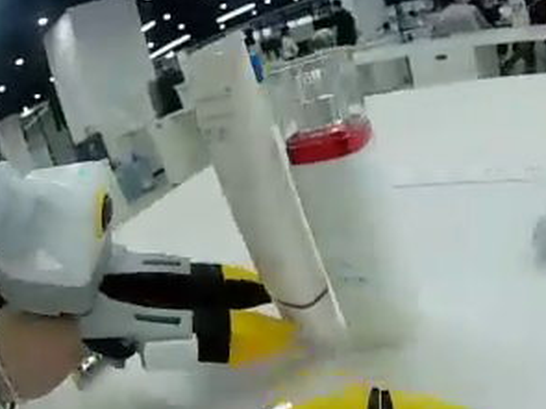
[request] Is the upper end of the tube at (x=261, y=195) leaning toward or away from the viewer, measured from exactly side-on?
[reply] toward
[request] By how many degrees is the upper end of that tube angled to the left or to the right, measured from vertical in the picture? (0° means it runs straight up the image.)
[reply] left by 19 degrees
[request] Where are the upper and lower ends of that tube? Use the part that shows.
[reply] (x=213, y=40) and (x=321, y=347)
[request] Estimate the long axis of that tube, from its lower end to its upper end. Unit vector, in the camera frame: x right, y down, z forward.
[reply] [-0.32, -0.90, -0.31]
